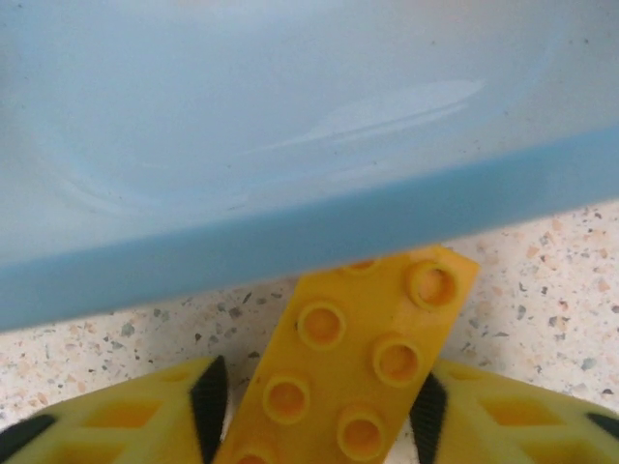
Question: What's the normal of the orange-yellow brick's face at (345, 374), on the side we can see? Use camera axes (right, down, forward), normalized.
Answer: x=-0.05, y=-0.01, z=-1.00

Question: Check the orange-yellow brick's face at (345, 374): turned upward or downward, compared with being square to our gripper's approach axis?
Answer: up

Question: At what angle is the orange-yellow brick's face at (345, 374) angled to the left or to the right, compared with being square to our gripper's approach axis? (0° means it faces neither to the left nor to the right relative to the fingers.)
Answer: left by 2 degrees

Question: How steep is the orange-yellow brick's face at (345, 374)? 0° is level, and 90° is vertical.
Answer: 3 degrees

